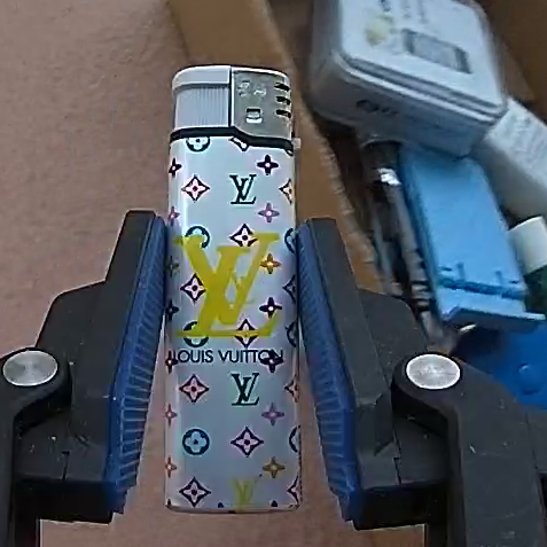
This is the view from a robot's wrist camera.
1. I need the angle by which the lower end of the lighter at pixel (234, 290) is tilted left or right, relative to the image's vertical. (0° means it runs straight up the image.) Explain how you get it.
Ends: lower (231, 512); upper (237, 65)
Result: Left by 1°.
